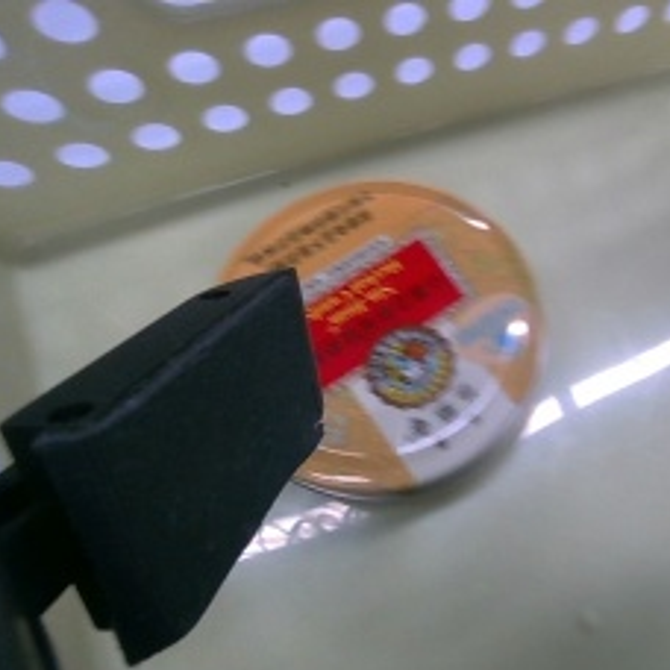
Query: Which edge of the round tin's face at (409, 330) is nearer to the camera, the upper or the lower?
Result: lower
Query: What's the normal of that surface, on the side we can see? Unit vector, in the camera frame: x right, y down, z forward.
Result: (-0.22, -0.31, -0.93)
